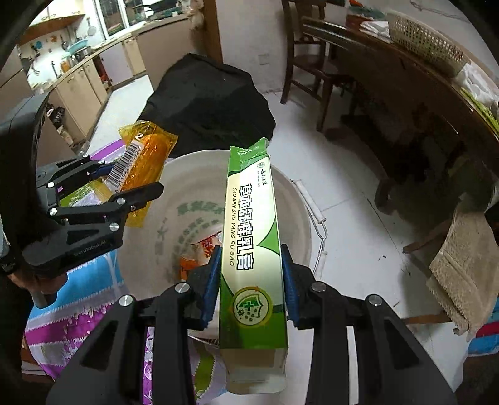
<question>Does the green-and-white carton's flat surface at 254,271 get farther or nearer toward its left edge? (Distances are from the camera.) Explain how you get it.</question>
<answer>Normal (right, down, forward): (-0.26, -0.61, -0.75)
Result: farther</answer>
